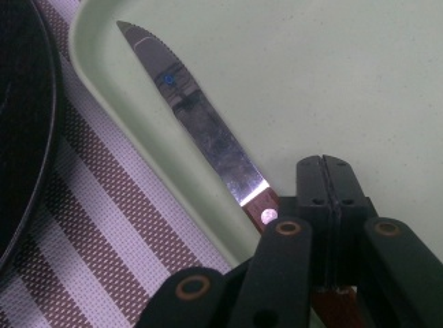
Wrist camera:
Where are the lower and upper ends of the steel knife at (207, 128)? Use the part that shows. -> (272, 222) and (128, 16)
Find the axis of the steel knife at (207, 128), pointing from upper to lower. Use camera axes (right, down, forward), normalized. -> [0.52, 0.78, -0.35]
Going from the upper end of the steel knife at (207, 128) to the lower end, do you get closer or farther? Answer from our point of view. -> closer
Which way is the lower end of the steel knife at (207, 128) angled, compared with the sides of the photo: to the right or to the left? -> to the right
